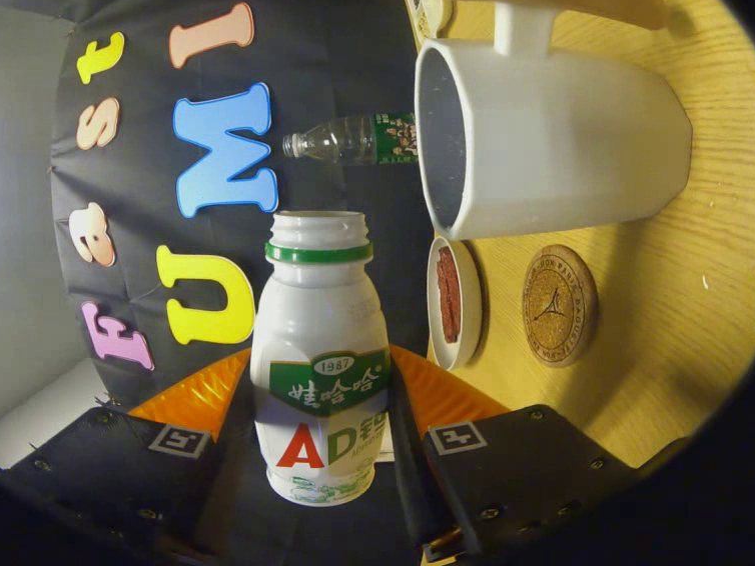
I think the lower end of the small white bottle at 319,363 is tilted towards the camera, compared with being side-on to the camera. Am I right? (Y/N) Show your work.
Ends: lower 316,507; upper 322,211
Axis, upper to lower (right, down, forward): (-0.02, 0.99, 0.12)
Result: N

